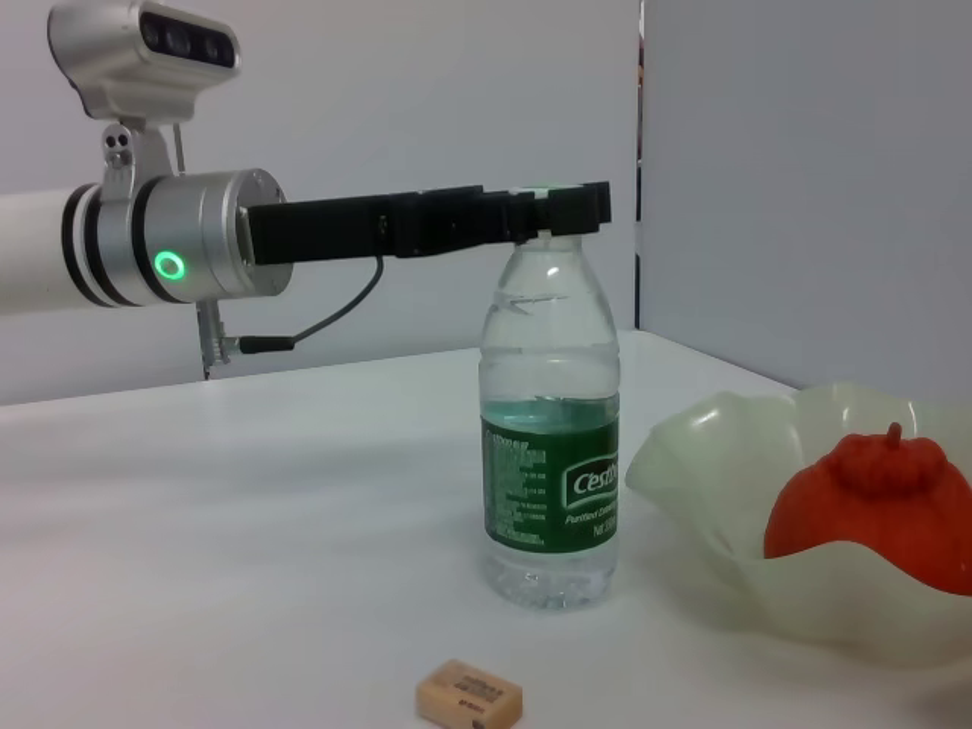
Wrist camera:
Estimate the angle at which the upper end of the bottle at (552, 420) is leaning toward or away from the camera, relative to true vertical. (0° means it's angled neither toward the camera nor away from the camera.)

6 degrees away from the camera.

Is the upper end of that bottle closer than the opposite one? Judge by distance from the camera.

Yep.

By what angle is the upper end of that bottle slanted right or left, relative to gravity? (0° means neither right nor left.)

0 degrees.

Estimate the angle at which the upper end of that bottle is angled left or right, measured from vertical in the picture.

0 degrees.

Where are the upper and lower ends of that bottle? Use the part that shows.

(551, 236) and (553, 609)

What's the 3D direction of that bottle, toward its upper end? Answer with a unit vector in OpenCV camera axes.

(-0.02, -0.99, -0.16)

